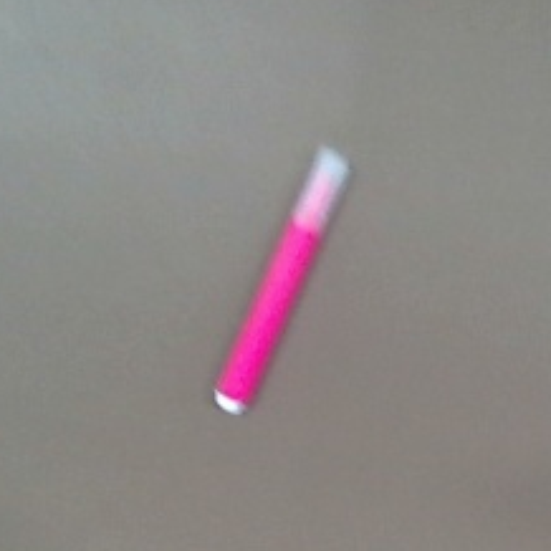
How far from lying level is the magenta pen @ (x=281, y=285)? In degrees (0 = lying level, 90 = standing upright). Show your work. Ends: upper (x=338, y=153); lower (x=226, y=411)
Axis, lower to upper (right, down, forward): x=0.41, y=-0.91, z=-0.02
Up: x=-0.11, y=0.03, z=-0.99
Result: 3°
